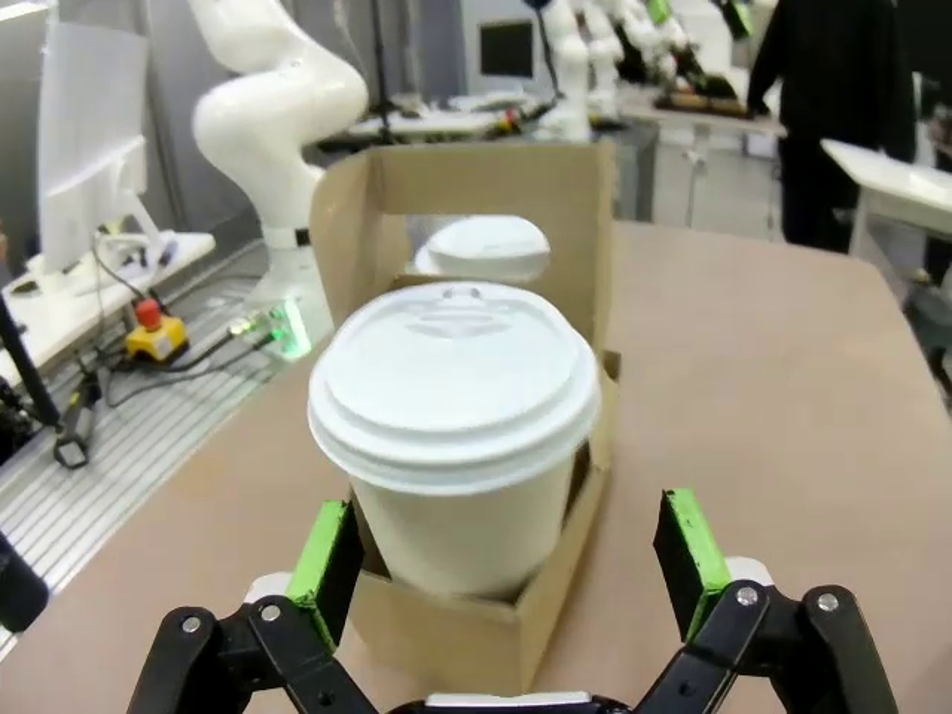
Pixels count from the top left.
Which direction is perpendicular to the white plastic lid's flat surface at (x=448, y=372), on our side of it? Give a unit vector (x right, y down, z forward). [-0.03, -0.76, -0.65]
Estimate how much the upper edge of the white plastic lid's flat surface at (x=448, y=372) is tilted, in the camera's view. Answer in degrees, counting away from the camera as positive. 48
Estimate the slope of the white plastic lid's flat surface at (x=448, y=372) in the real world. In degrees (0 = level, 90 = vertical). 9 degrees
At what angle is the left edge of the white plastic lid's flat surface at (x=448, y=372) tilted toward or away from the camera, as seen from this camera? 6 degrees away
